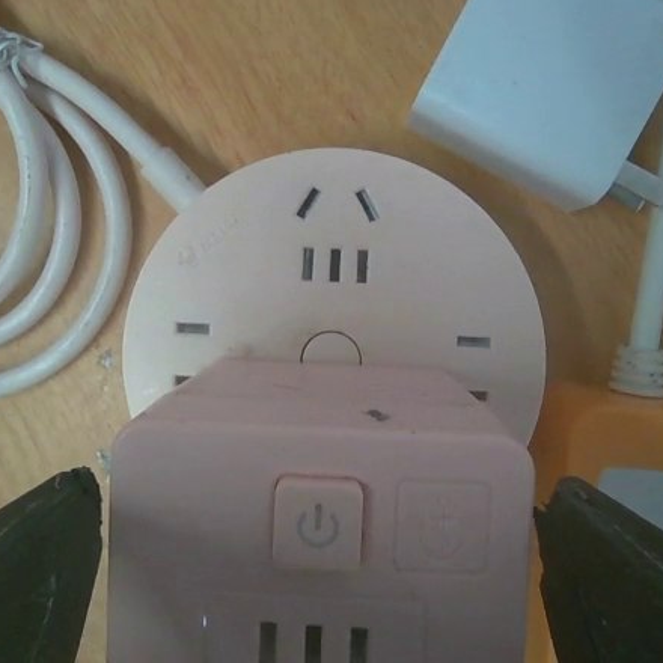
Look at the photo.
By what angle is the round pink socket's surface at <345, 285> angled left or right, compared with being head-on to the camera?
0°
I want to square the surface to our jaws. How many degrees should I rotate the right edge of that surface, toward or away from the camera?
turn it 2° away from the camera
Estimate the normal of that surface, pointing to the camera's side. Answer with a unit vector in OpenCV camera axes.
(-0.02, 0.09, -1.00)
